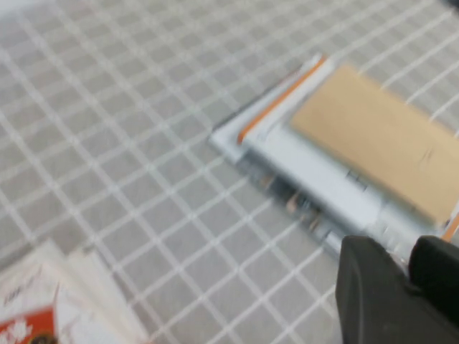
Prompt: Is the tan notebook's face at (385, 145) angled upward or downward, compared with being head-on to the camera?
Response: up

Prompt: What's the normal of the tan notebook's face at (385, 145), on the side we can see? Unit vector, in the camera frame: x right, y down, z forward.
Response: x=0.16, y=-0.49, z=-0.86

